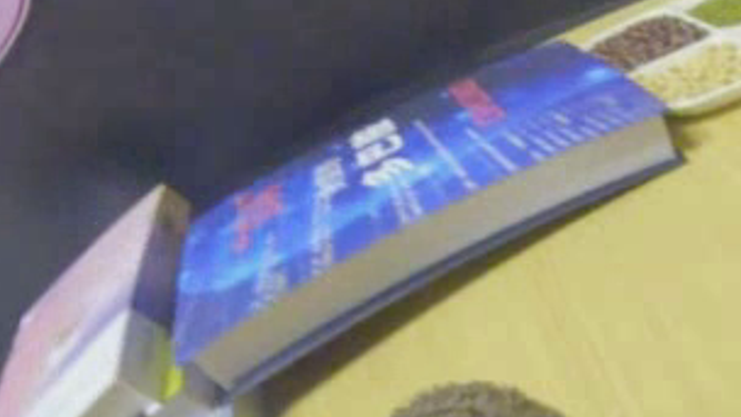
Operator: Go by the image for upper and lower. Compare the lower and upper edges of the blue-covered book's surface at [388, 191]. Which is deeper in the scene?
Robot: Upper
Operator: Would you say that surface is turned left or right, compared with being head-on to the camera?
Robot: Left
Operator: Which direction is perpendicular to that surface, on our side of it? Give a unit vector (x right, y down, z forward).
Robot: x=-0.49, y=-0.75, z=-0.44
